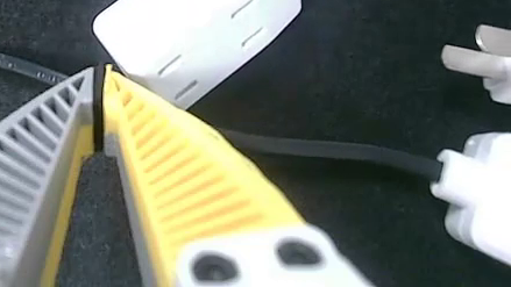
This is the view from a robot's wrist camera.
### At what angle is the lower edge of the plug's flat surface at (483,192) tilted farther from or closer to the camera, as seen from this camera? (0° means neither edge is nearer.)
4° closer to the camera

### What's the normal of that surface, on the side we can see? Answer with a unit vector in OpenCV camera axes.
(-0.14, -0.13, -0.98)

